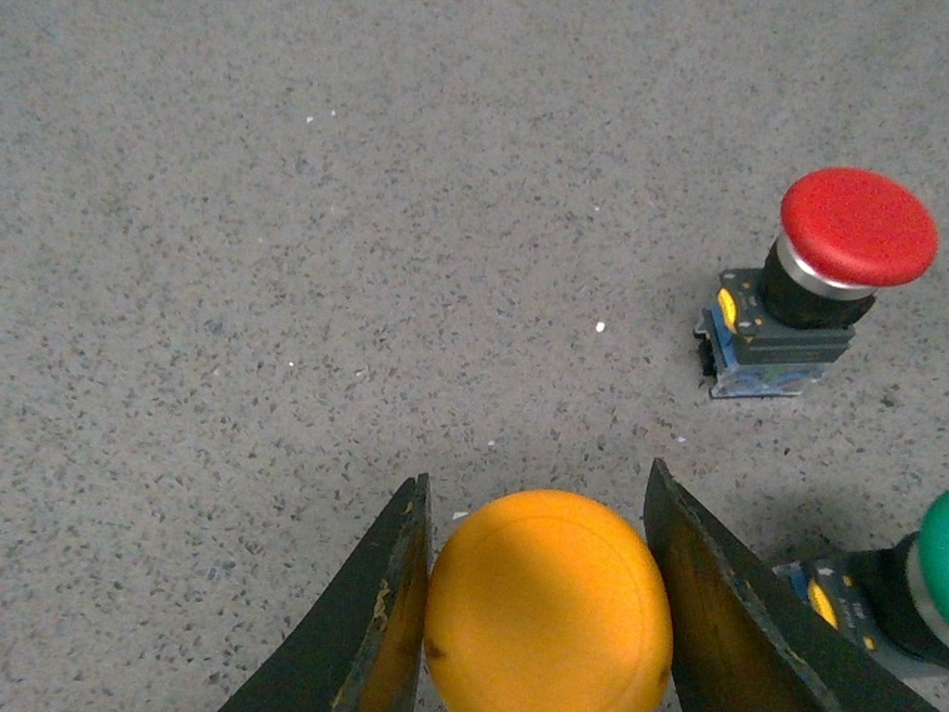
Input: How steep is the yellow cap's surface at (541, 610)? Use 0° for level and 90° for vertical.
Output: 6°
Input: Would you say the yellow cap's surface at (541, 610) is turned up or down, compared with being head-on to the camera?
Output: up
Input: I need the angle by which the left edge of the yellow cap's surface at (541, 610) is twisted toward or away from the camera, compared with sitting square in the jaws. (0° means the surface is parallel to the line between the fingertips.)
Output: away by 7°
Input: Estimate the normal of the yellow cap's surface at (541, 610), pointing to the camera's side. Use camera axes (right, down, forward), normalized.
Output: x=-0.09, y=-0.54, z=-0.84
